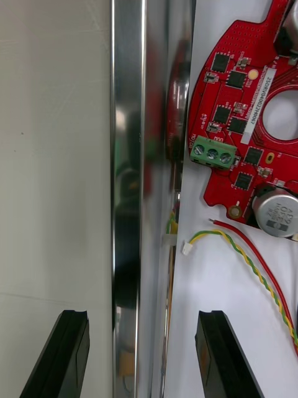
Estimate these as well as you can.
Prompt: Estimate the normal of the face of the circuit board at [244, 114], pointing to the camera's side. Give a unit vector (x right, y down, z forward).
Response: x=-0.25, y=0.23, z=-0.94

